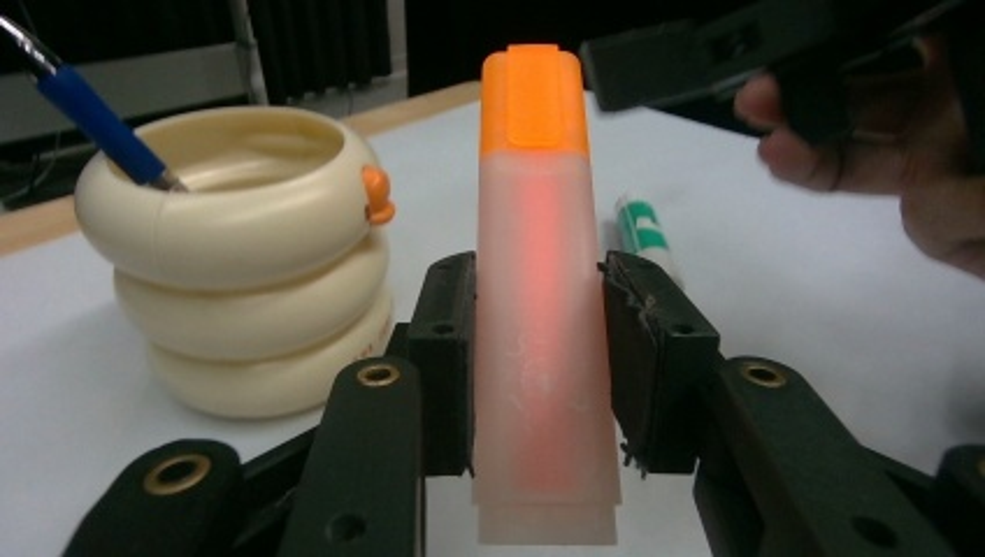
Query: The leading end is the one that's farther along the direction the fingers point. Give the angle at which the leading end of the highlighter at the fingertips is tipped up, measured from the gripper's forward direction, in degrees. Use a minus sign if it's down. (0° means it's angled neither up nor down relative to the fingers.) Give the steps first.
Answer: Ends: upper (524, 44); lower (550, 544)
Axis, lower to upper (right, down, forward): (-0.02, -0.95, 0.32)
Fingers: (0.00, -0.30, 0.95)
Result: 54
